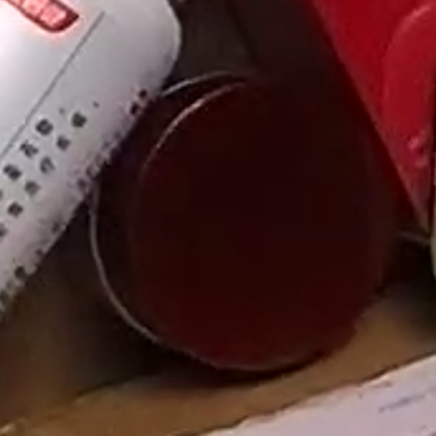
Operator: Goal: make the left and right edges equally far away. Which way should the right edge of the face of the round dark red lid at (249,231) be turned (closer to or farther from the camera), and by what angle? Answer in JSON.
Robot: {"turn": "closer", "degrees": 24}
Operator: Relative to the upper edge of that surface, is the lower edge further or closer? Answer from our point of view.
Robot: further
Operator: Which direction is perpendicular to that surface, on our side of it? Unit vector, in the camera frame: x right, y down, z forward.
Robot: (0.39, 0.14, -0.91)
